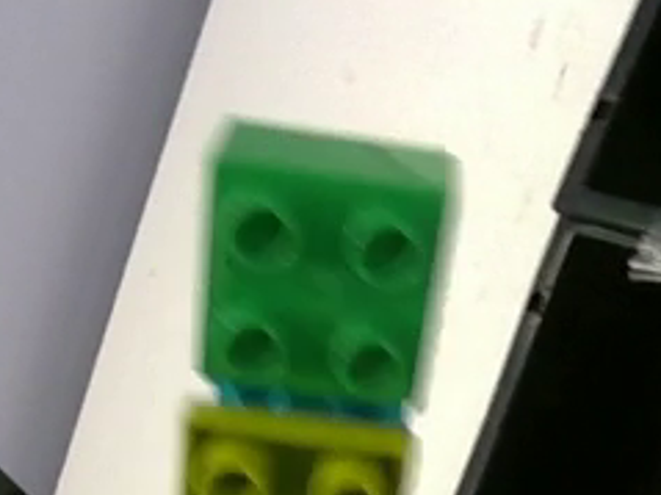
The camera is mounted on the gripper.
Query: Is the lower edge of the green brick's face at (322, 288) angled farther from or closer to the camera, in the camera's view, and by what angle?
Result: Farther by 18 deg
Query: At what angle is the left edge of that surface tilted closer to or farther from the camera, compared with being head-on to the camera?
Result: Farther by 6 deg
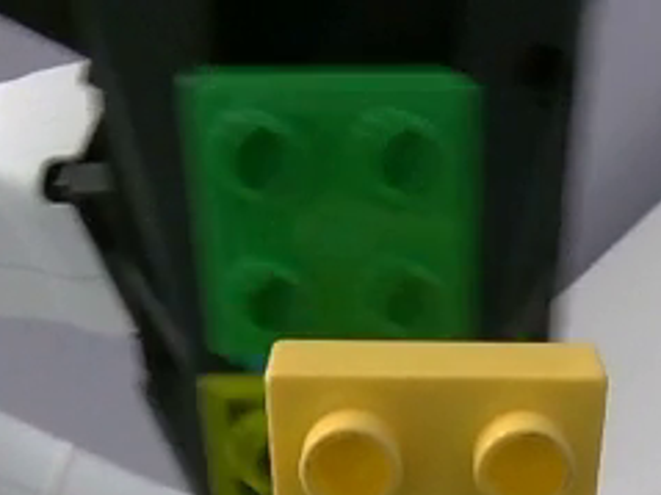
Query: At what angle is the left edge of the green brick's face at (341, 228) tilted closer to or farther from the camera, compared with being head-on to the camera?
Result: Farther by 2 deg
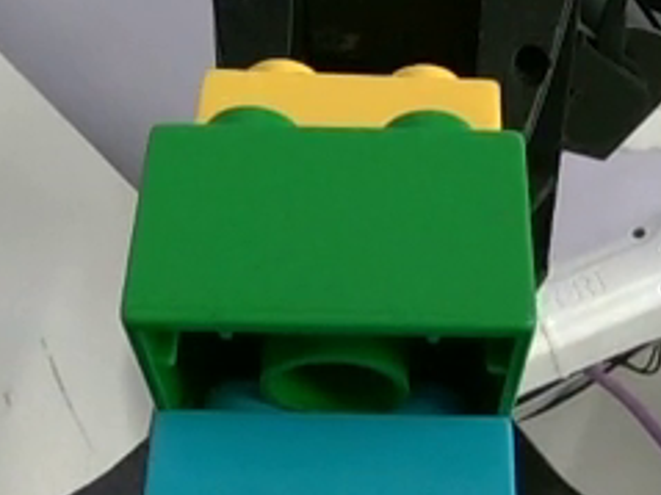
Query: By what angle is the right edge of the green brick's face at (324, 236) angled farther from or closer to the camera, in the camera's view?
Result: Closer by 1 deg
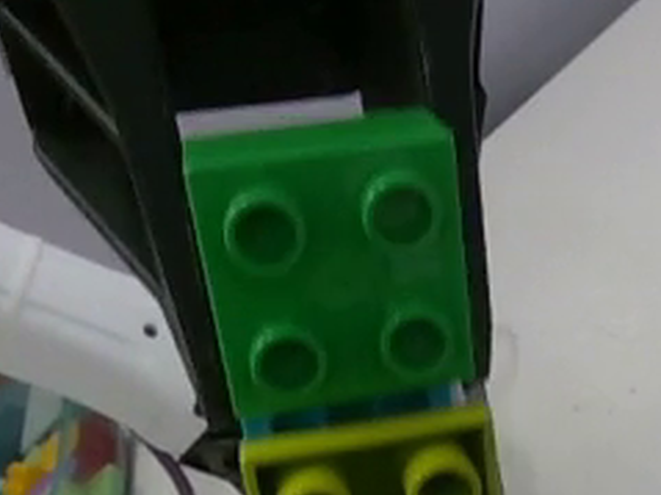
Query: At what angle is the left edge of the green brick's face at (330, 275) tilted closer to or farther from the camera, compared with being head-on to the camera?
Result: Closer by 6 deg
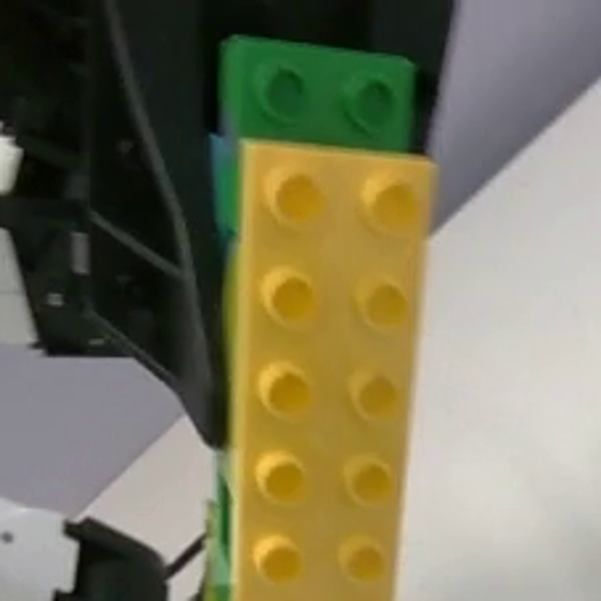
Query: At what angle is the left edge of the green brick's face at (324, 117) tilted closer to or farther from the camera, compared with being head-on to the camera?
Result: Closer by 21 deg
